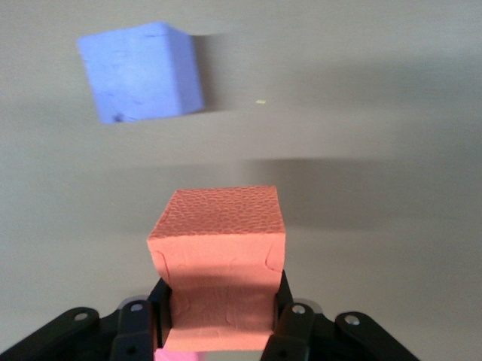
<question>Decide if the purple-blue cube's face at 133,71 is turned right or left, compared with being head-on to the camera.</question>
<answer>Left</answer>
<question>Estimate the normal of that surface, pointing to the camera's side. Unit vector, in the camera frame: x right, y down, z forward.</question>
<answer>(-0.14, 0.32, -0.94)</answer>
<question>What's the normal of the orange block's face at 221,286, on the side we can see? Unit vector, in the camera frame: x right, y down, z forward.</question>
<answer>(-0.02, 0.32, -0.95)</answer>
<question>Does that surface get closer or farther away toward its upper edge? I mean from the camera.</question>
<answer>Closer</answer>
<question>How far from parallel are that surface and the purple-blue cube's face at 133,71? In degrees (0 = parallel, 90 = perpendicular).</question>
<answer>7°</answer>
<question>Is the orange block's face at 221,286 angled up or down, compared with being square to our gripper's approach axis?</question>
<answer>Down</answer>
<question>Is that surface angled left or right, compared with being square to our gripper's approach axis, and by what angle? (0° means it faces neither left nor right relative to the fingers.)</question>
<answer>1° left</answer>
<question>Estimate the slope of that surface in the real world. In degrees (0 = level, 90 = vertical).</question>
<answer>7°</answer>
